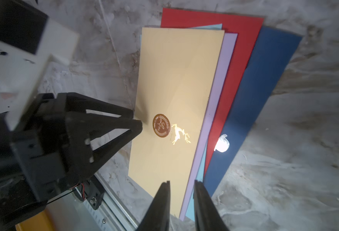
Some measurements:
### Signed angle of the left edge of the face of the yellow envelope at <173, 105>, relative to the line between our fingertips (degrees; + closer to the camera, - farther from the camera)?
-27

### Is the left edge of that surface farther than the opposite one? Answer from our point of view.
yes

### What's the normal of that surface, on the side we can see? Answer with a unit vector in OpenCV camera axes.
[-0.54, 0.17, -0.82]

